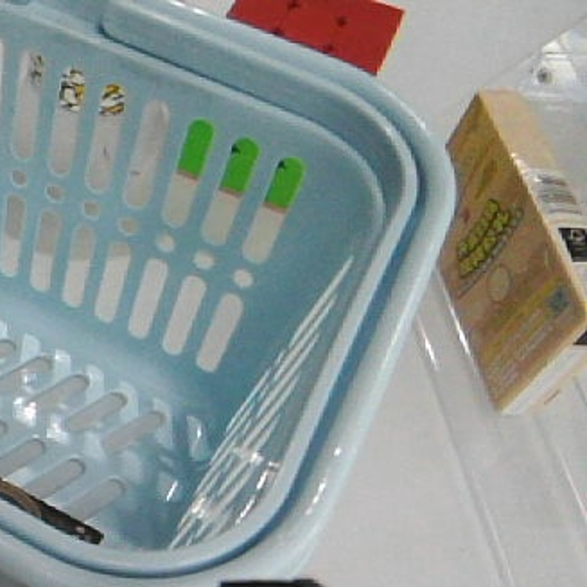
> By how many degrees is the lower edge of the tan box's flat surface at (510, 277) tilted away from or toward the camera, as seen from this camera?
4° toward the camera
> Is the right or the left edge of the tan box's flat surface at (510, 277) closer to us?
The right edge
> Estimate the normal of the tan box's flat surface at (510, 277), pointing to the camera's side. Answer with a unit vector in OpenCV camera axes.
[-0.92, -0.03, -0.39]
